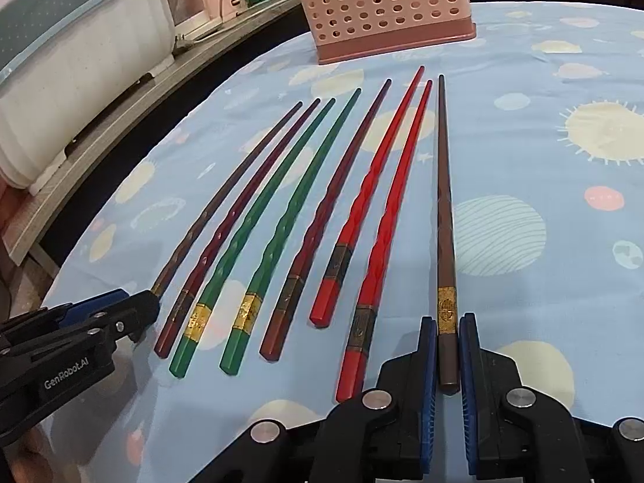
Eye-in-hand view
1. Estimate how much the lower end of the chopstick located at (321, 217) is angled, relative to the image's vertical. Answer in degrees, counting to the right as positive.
-24
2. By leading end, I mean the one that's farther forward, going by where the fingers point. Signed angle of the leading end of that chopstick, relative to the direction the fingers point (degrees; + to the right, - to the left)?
6
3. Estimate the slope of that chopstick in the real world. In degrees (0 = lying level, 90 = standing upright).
0°
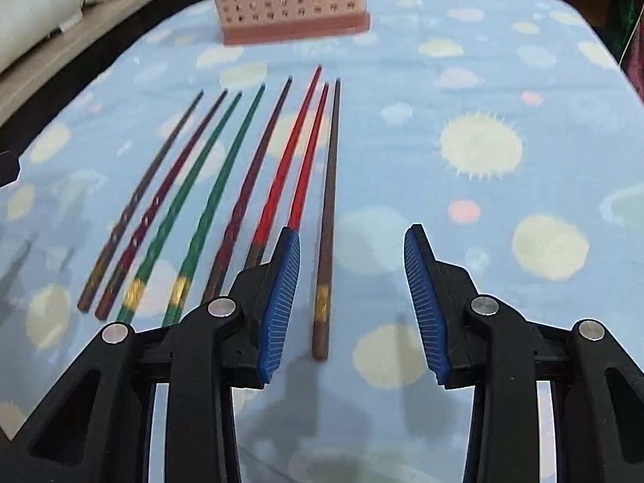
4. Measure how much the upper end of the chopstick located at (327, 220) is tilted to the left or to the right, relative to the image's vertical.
right by 4°
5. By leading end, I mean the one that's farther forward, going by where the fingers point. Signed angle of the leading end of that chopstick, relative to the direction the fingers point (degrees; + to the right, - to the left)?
1
